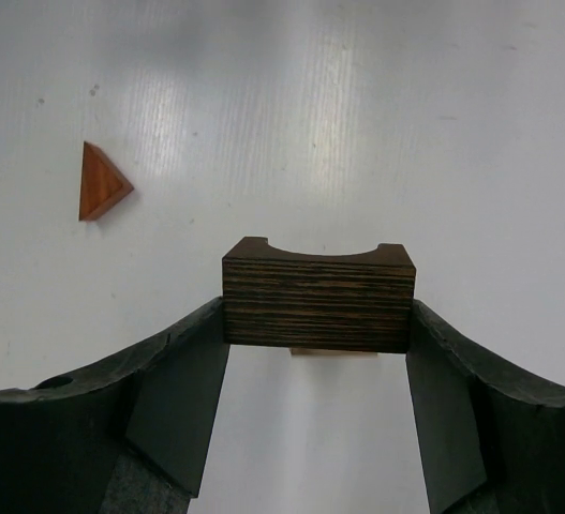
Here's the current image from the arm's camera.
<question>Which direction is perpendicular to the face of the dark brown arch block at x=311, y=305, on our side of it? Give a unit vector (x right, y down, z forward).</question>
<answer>x=-0.14, y=0.25, z=-0.96</answer>
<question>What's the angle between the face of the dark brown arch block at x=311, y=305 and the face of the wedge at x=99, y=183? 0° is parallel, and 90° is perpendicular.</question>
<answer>15°</answer>
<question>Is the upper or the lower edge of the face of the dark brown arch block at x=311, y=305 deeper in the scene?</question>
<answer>the lower edge</answer>
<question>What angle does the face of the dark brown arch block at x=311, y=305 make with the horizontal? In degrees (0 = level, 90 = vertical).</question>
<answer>14°</answer>
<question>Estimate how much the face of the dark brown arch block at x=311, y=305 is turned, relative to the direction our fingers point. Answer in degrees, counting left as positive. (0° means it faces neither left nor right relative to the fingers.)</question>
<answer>1</answer>
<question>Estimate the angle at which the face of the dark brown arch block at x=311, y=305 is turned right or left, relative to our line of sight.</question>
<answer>left by 5°</answer>
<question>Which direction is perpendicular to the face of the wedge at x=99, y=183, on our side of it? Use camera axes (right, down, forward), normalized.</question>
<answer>x=0.04, y=0.07, z=-1.00</answer>
